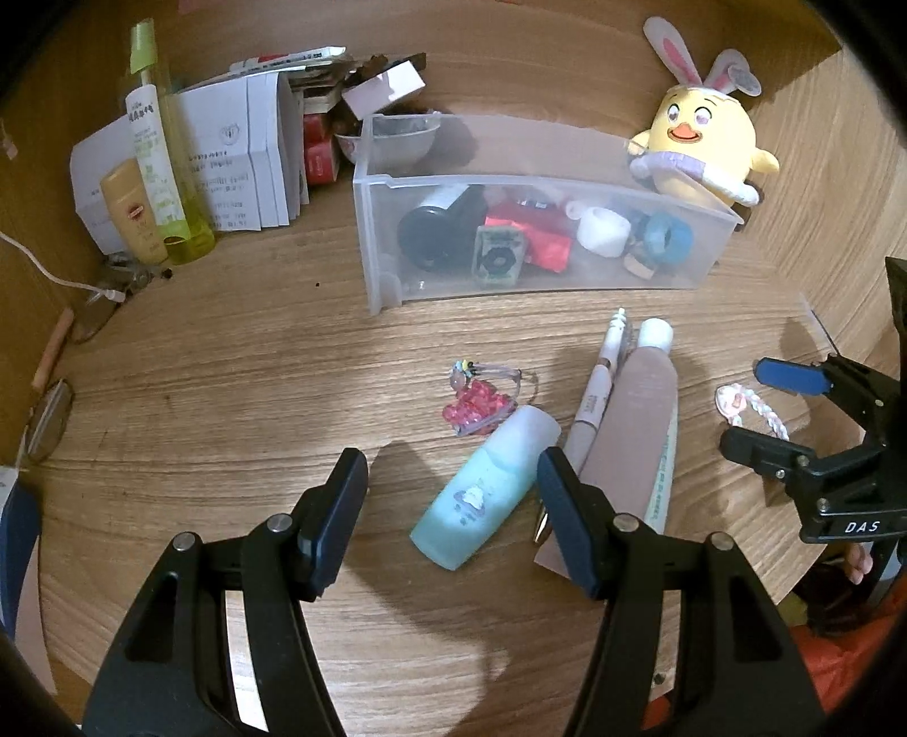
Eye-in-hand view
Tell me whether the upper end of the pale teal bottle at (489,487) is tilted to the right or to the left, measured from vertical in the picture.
To the right
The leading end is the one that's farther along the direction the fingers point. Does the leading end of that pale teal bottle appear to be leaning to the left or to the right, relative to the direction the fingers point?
To the right
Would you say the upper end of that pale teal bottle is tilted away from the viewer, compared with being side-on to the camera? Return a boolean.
True
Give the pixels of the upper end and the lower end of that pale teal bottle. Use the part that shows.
(546,412) and (429,558)
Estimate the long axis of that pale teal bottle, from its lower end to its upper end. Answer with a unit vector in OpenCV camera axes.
(0.63, -0.62, 0.46)
